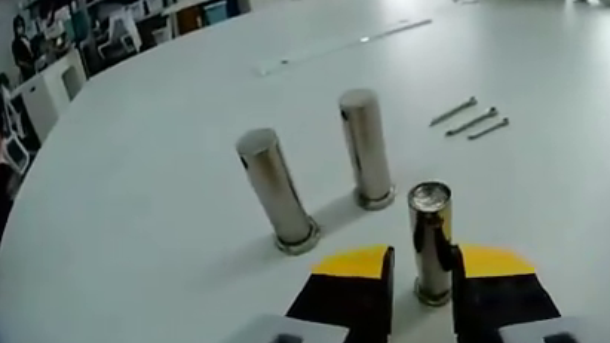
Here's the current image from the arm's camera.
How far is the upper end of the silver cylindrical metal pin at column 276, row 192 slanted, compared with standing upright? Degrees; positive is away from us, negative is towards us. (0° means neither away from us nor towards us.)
1
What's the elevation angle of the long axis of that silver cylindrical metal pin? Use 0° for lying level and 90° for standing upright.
87 degrees
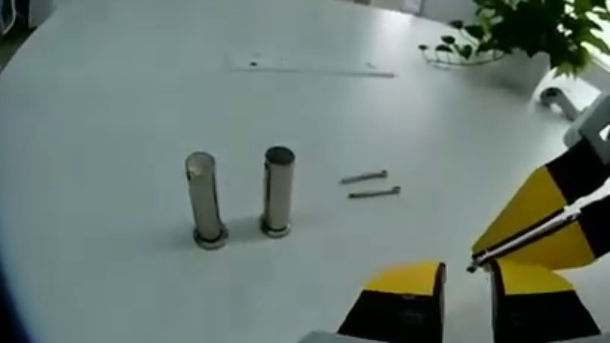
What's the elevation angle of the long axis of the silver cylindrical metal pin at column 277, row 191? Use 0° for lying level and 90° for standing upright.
88 degrees
